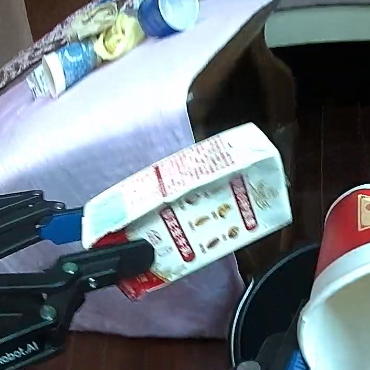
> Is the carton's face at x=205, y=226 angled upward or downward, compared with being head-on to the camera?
Downward
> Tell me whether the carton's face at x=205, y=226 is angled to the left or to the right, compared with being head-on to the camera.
To the right
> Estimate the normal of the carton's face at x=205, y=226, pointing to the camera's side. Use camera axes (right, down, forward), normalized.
x=0.14, y=0.42, z=-0.90
